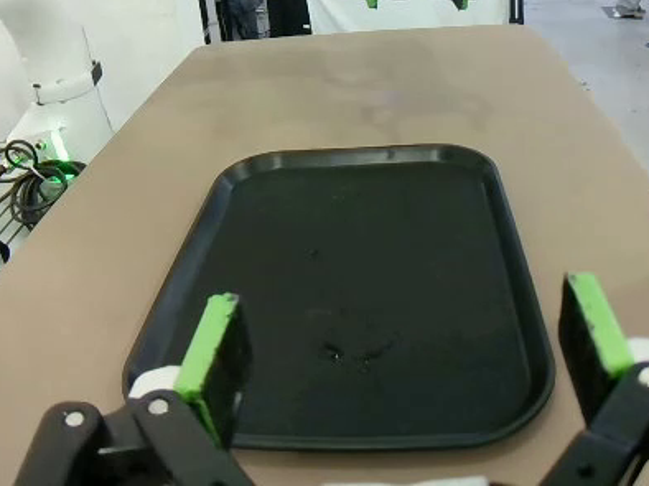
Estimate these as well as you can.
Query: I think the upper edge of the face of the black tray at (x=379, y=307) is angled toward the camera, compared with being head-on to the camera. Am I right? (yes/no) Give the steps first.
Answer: Normal (right, down, forward): (-0.10, -0.80, -0.59)
Result: no
